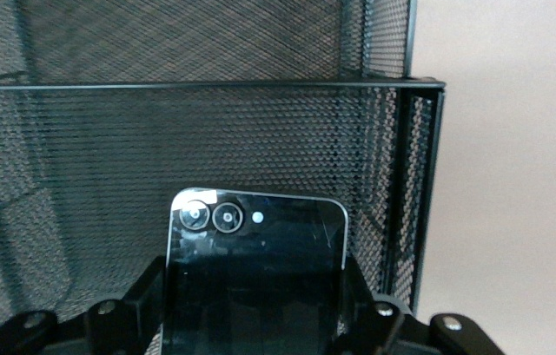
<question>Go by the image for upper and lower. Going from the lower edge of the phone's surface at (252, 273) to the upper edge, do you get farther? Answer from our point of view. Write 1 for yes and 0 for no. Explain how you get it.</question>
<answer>Normal (right, down, forward): (0.02, 0.08, -1.00)
Result: 0</answer>
